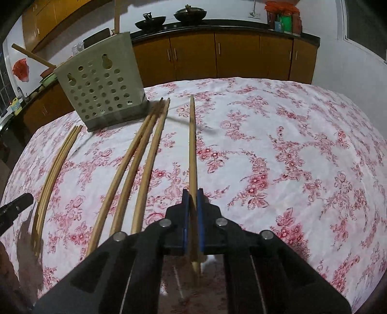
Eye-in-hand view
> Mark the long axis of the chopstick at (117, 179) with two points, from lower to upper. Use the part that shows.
(89, 257) and (157, 105)
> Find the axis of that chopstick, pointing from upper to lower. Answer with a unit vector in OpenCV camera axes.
x=-0.15, y=0.77, z=-0.62
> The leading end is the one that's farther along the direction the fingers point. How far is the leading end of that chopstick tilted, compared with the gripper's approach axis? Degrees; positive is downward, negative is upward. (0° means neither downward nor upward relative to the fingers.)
-37
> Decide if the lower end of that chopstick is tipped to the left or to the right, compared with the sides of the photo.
Left.
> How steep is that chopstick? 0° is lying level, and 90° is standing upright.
1 degree.
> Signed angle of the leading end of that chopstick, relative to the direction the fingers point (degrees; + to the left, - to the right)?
-11
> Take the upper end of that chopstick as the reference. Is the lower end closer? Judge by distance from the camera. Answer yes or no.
Yes.
